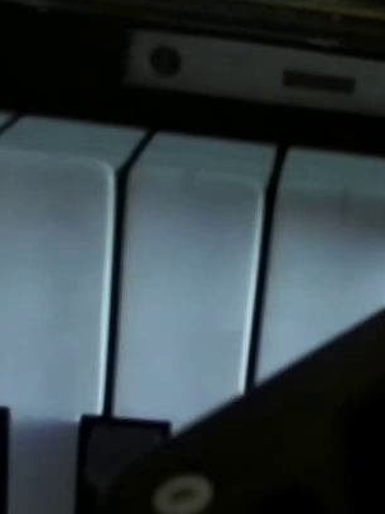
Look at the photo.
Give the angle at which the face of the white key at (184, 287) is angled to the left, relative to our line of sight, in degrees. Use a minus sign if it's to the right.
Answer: 11
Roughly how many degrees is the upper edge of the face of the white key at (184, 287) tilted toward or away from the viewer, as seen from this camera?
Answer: 27 deg toward
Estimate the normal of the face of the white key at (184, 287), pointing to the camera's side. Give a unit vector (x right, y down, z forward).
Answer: (-0.16, 0.42, -0.90)
